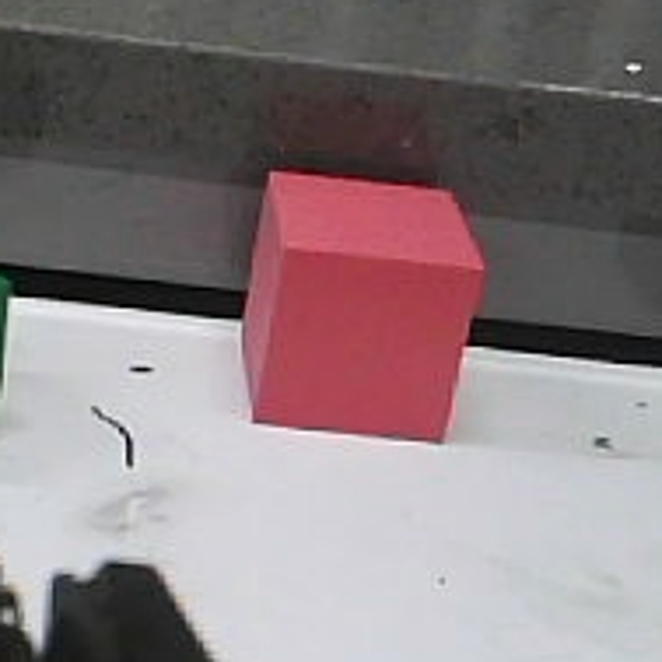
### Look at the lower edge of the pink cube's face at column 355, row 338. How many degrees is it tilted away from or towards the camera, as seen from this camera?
27° away

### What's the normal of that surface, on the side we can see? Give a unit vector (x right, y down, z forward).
x=0.08, y=0.45, z=-0.89

